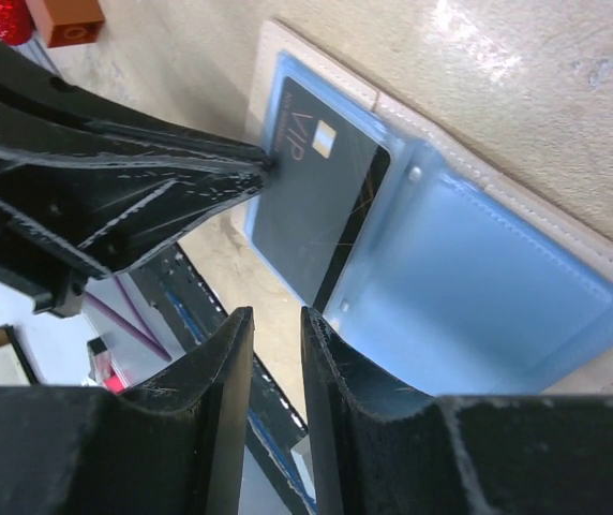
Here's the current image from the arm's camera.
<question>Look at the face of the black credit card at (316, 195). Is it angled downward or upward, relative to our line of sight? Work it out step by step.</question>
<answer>Normal (right, down, forward): (-0.73, 0.34, -0.59)
Result: Down</answer>
